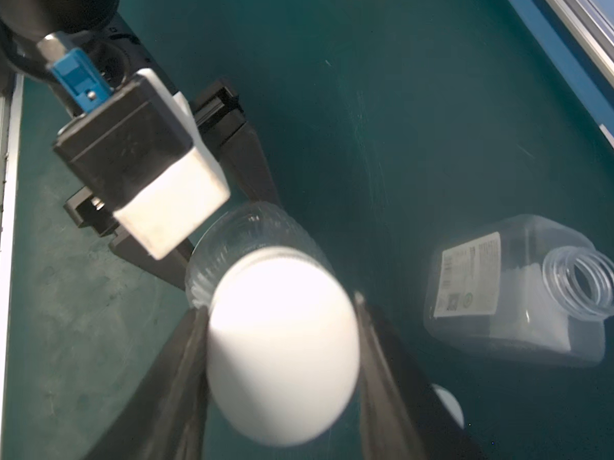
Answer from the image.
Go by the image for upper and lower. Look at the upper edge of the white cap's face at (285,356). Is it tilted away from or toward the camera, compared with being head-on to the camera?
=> Toward
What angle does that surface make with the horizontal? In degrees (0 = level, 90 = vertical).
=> 24°
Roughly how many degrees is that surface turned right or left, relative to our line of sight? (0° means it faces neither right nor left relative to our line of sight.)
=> 6° right
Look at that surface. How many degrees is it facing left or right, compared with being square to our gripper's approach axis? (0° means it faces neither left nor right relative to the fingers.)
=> 4° right
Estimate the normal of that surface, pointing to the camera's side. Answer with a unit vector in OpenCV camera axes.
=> [0.16, 0.18, -0.97]
